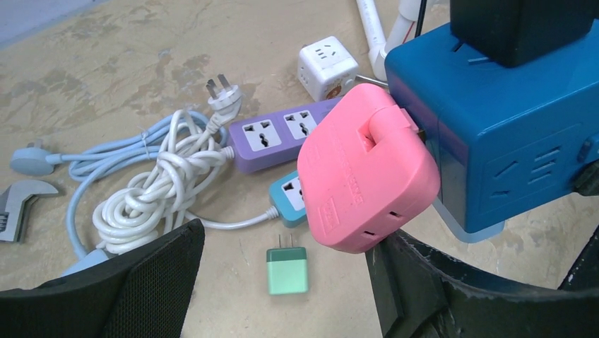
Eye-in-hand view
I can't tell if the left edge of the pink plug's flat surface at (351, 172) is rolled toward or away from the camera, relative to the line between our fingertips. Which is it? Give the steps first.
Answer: Normal (right, down, forward): x=-0.72, y=-0.28, z=-0.64
Line between the fingertips: x=1.00, y=0.01, z=0.00
Result: away from the camera
